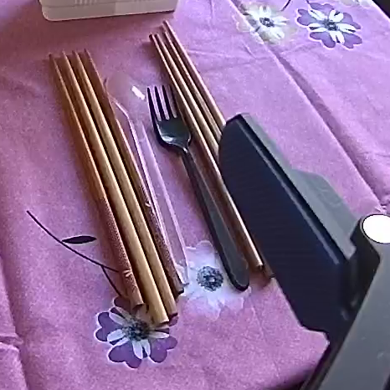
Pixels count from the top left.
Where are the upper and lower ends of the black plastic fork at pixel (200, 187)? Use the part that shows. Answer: (151, 86) and (246, 288)
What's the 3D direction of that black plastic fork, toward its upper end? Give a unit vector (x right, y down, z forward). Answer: x=-0.39, y=-0.83, z=0.40
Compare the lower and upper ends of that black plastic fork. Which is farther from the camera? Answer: Upper
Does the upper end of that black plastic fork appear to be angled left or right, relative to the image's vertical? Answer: Left
